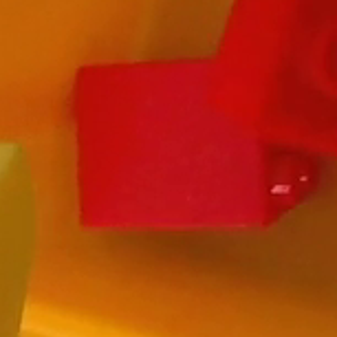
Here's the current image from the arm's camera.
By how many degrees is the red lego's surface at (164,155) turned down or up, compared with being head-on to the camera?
7° down
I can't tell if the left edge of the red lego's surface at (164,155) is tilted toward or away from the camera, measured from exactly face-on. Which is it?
away from the camera
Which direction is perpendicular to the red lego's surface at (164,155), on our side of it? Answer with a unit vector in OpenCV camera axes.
[-0.37, 0.12, -0.92]
